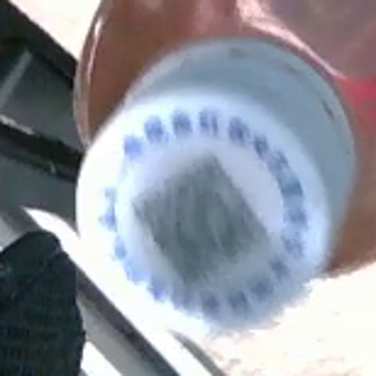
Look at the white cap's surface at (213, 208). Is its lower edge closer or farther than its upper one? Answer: Farther.
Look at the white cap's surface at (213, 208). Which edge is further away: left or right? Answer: Left.
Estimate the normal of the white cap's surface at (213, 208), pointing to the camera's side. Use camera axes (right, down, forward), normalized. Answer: [-0.22, 0.34, -0.91]
